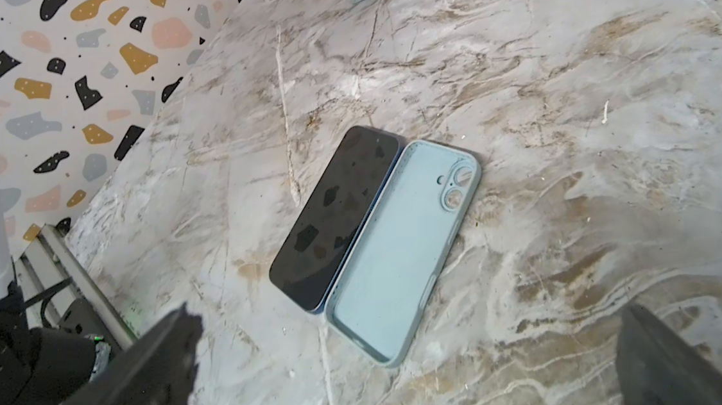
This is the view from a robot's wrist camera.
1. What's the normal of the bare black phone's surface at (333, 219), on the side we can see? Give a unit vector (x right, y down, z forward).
(-0.55, -0.39, -0.74)
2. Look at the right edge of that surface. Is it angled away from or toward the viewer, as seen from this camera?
Toward the viewer
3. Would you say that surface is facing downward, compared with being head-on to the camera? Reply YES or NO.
NO
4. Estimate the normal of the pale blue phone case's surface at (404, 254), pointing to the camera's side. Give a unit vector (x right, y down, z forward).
(-0.54, -0.41, -0.73)
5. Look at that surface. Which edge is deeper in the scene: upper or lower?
The upper edge
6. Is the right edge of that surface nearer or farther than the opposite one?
Nearer
